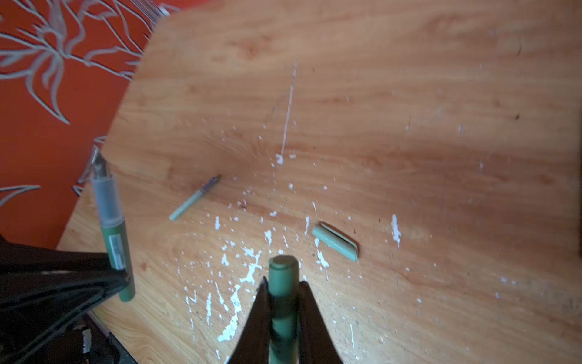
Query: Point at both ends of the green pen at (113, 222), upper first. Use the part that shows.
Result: (95, 145) and (131, 300)
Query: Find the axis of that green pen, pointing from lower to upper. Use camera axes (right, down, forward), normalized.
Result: x=0.23, y=-0.84, z=-0.49
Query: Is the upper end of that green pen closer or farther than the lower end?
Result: closer
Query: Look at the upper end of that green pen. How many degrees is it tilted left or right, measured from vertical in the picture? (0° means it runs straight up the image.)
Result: left by 13°
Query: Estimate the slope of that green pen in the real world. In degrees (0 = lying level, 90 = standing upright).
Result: 35°
